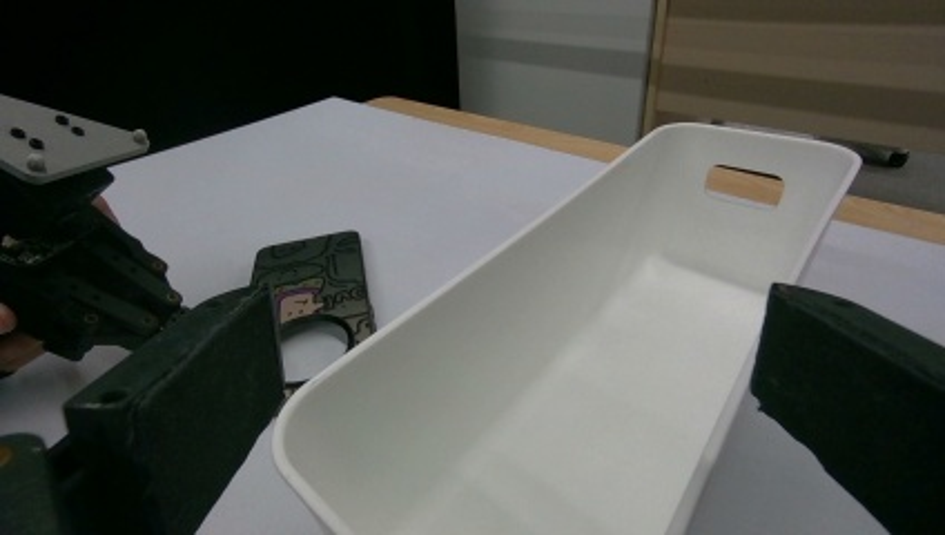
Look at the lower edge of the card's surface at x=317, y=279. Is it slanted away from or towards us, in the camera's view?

towards

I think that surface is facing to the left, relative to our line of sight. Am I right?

yes

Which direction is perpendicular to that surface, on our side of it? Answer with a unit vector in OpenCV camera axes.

[-0.07, -0.82, -0.56]

